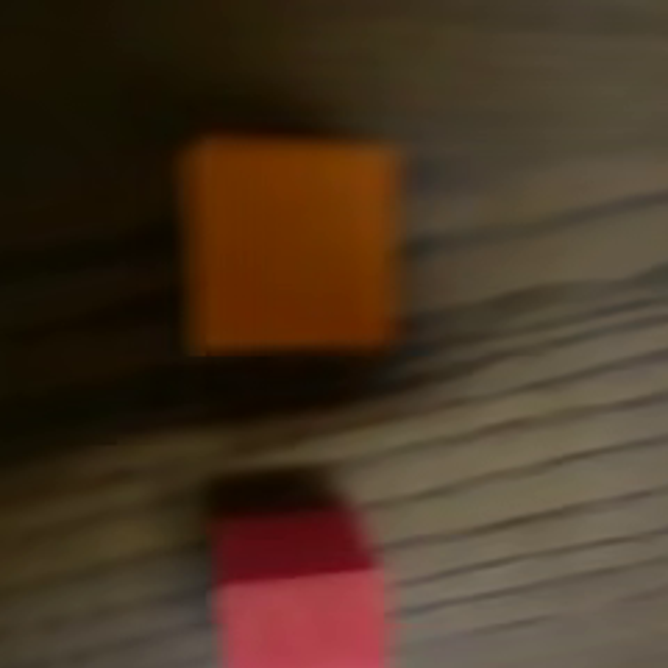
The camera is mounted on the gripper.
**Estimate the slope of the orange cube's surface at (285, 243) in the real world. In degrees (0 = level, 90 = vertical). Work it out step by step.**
Normal (right, down, forward): x=0.13, y=0.13, z=-0.98
Up: x=0.15, y=0.19, z=-0.97
Result: 4 degrees

